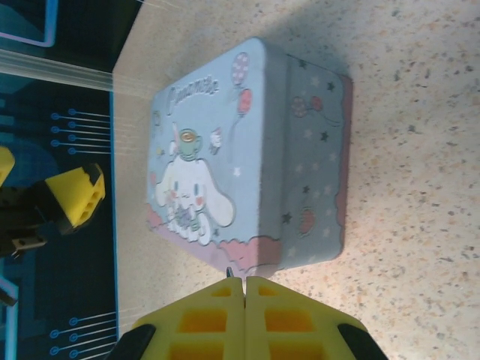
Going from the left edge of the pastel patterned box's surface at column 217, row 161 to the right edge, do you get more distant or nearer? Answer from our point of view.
Nearer.
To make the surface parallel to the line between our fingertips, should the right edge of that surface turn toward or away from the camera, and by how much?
Turn it away from the camera by 54°.
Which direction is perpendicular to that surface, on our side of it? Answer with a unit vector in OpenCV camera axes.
x=-0.82, y=-0.01, z=-0.58
